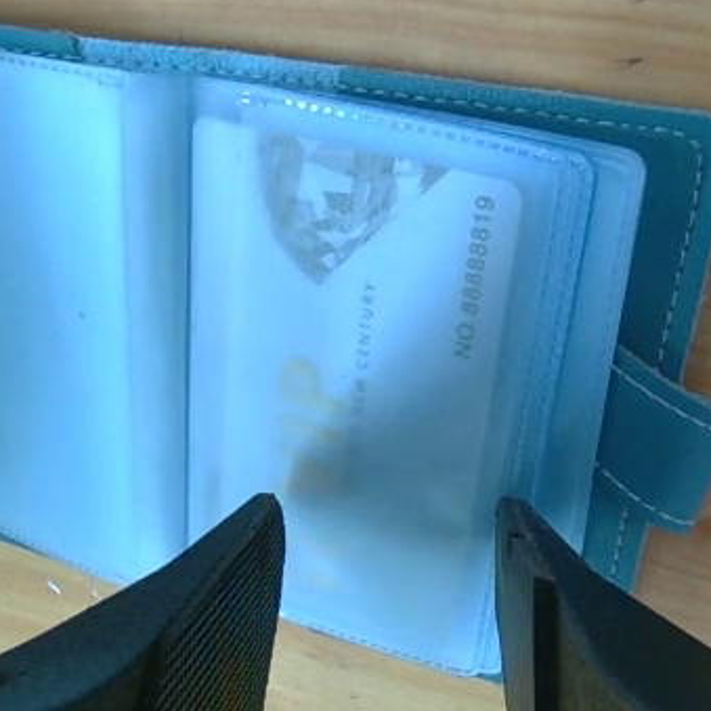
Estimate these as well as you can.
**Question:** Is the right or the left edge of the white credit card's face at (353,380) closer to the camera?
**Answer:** The right edge

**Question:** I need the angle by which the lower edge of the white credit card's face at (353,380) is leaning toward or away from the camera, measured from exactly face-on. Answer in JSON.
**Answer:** {"direction": "away", "degrees": 23}

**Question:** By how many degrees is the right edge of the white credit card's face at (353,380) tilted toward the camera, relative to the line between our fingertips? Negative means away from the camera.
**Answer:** 20

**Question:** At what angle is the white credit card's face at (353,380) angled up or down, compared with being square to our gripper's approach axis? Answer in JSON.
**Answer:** {"direction": "up", "degrees": 26}

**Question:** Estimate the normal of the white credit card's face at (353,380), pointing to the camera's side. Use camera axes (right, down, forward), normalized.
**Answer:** [-0.41, 0.33, -0.85]

